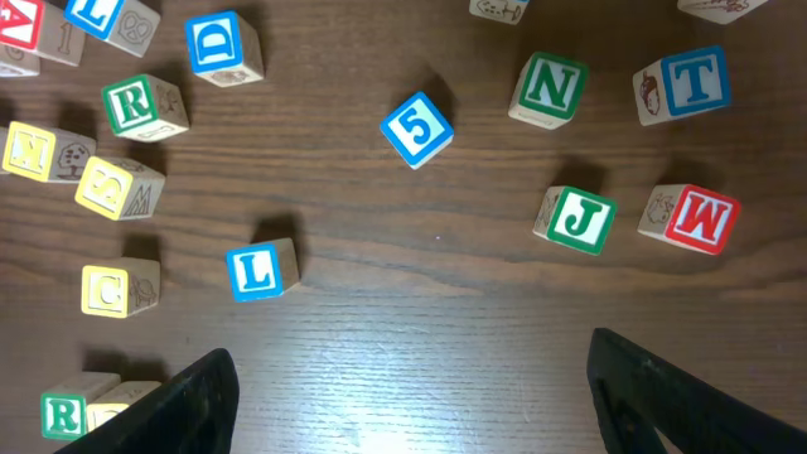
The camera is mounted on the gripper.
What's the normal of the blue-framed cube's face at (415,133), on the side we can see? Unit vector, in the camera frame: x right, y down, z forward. [-0.07, 0.07, -0.99]
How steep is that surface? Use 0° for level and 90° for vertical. 1°.
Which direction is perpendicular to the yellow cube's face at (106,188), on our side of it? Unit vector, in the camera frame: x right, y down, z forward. [-0.07, 0.09, -0.99]
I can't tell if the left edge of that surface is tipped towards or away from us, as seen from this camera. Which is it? Away from us.
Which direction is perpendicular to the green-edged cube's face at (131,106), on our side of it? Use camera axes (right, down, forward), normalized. [-0.09, 0.10, -0.99]
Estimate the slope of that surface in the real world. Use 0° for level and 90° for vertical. 1°.
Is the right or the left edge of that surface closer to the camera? The right edge.
